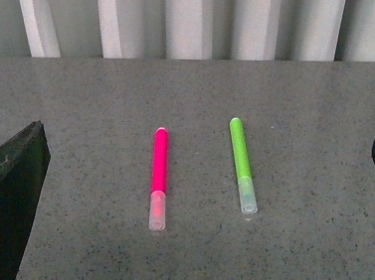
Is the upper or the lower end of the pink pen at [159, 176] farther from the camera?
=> upper
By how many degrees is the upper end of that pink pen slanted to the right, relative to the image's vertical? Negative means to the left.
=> 3
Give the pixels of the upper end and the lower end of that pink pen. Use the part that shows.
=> [161, 127] and [156, 230]
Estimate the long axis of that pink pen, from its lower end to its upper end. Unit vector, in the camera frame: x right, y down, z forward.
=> x=-0.02, y=-0.70, z=0.71
